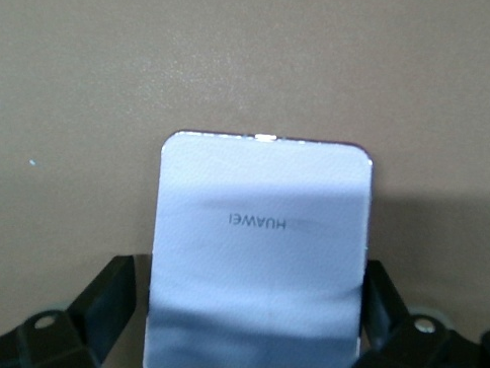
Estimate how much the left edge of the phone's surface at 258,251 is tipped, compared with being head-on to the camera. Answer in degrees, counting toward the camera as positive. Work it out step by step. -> Normal (right, down, forward): (-0.14, 0.08, -0.99)
Result: -6
